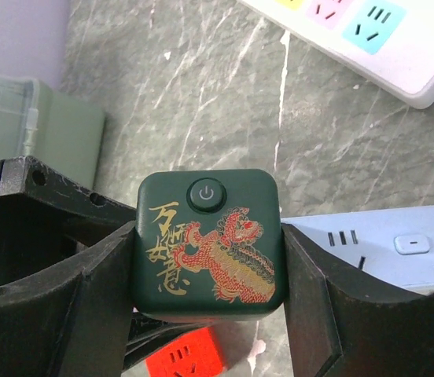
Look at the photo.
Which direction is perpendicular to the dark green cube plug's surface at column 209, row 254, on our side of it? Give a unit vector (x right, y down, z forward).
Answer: x=-0.05, y=-0.33, z=-0.94
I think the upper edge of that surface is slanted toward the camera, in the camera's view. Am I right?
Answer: no
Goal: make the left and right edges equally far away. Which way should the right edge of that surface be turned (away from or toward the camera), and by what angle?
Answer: turn it 4° away from the camera
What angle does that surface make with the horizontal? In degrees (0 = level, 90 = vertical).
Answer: 41°
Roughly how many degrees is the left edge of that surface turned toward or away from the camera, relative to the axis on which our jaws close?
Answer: 1° away
